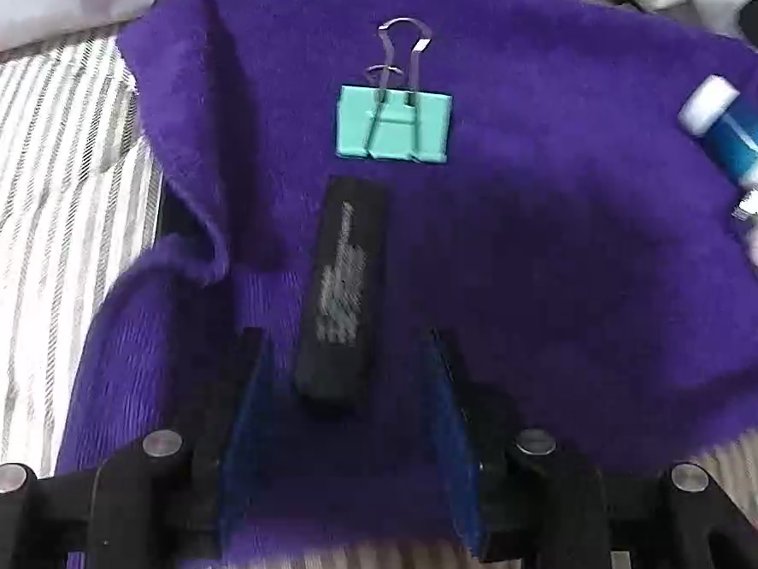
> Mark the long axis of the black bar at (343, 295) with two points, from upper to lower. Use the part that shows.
(359, 178) and (326, 412)
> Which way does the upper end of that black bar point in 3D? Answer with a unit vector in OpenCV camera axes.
[0.10, -0.90, 0.43]
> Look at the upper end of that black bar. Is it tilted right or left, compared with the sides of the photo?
right
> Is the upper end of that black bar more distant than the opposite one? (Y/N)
Y
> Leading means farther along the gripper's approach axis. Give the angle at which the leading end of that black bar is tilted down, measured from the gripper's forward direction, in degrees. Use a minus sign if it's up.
-41
